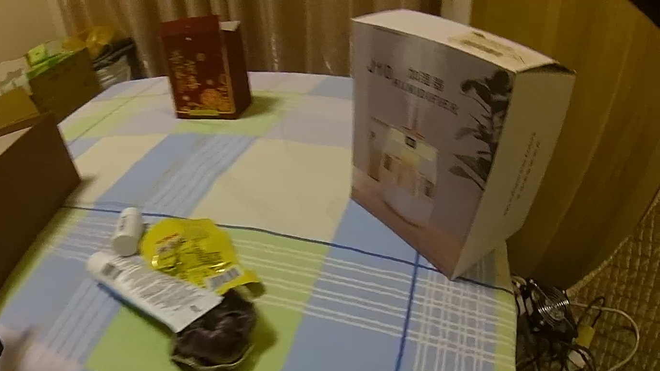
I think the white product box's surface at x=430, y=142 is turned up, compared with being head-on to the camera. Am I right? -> No.
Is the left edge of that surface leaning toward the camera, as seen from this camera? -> No.
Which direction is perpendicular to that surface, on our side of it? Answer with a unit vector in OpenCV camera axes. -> (-0.78, 0.36, -0.51)
